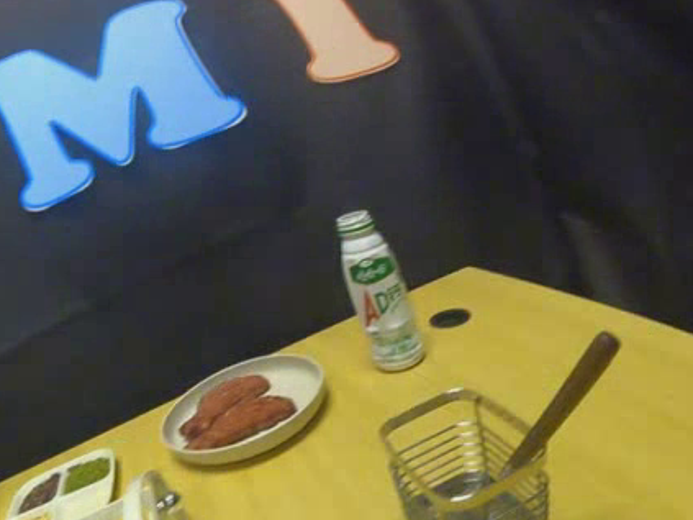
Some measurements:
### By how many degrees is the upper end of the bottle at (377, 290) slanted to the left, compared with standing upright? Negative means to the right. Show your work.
Ends: upper (350, 211); lower (401, 369)
Axis, lower to upper (right, down, forward): (-0.28, -0.95, -0.14)
Up: (-0.34, -0.92, -0.20)
Result: -4

